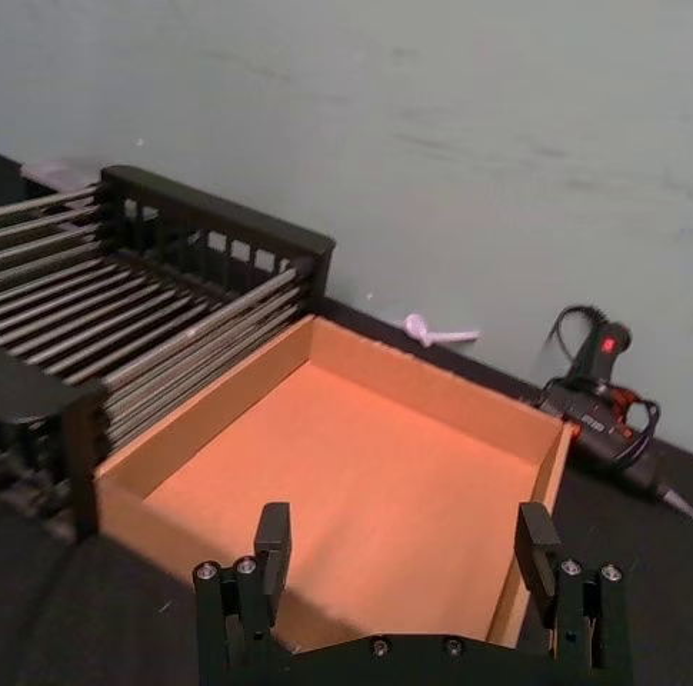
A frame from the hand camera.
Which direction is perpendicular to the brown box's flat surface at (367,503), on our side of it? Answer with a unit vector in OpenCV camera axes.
x=0.16, y=-0.84, z=-0.52
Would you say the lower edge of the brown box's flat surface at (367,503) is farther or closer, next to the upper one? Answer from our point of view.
closer
